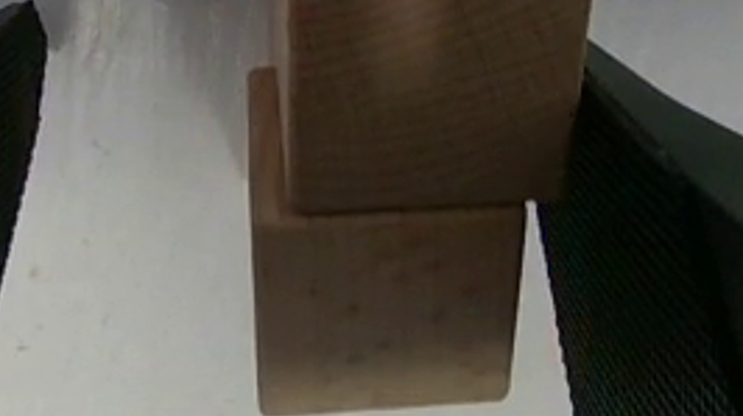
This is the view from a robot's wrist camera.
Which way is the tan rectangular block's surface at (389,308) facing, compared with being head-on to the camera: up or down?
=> down
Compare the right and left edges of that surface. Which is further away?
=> right
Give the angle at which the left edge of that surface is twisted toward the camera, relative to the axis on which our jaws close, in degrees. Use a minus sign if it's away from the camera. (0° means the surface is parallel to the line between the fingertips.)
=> 4
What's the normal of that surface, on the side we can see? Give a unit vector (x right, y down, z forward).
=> x=0.09, y=0.66, z=-0.75
